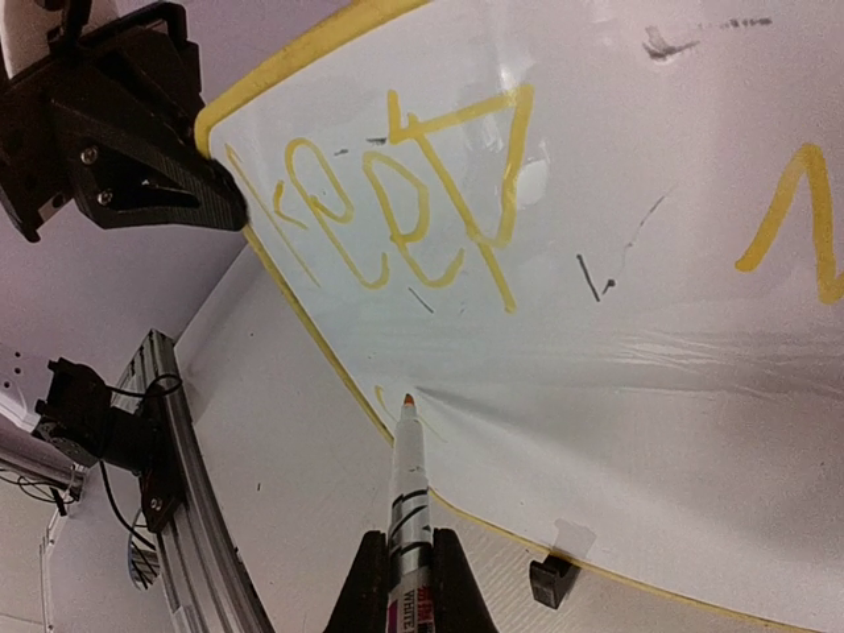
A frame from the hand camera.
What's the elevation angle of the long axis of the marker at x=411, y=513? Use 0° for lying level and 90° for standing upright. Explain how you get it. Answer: Ends: upper x=409, y=394; lower x=413, y=632
Axis, lower to upper (right, down, forward): x=-0.03, y=-0.39, z=0.92
Up: x=-0.53, y=-0.47, z=-0.70
Result: 26°
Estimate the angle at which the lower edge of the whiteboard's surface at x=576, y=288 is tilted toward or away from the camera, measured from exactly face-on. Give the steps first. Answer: Normal (right, down, forward): x=-0.55, y=0.66, z=-0.52
Result: away from the camera by 41°
